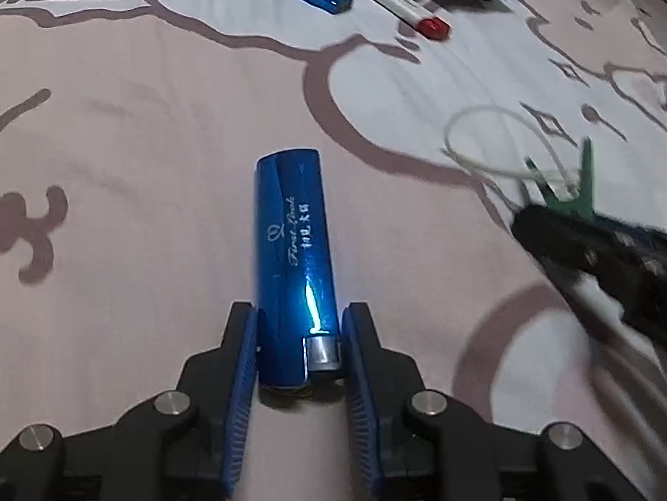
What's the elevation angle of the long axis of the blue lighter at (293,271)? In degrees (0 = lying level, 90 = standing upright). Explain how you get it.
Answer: Ends: upper (282,149); lower (304,393)
Axis, lower to upper (right, down, forward): [-0.13, -0.83, 0.55]
Up: [0.23, -0.57, -0.79]
Result: 0 degrees
